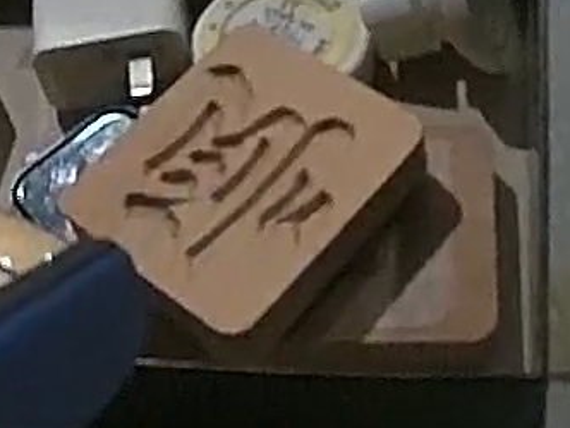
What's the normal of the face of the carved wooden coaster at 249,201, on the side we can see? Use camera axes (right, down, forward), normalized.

[-0.15, -0.53, -0.83]

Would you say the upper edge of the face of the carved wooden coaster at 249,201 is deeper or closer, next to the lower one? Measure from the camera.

Deeper

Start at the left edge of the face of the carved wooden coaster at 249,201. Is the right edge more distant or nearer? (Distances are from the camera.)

Nearer

